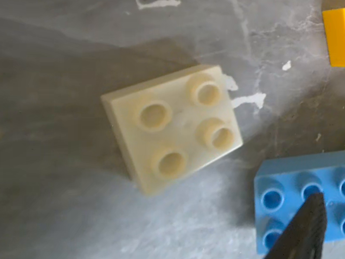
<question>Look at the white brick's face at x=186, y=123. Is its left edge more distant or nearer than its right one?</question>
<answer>nearer</answer>
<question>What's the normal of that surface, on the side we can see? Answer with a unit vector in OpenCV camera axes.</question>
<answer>[0.21, 0.14, -0.97]</answer>
